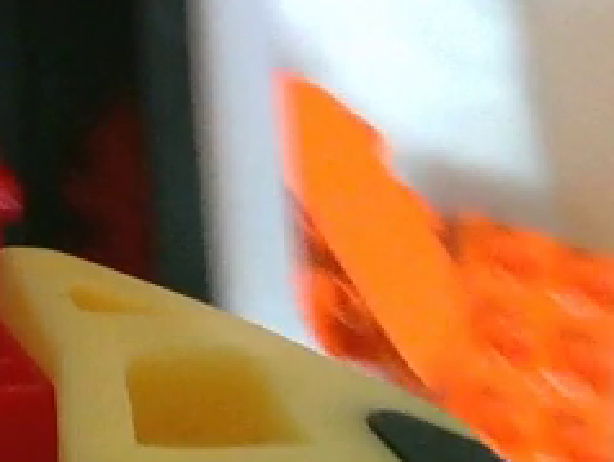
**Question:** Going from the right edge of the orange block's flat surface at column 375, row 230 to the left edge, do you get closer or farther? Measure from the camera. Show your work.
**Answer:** Normal (right, down, forward): [0.45, -0.02, -0.89]
Result: Closer

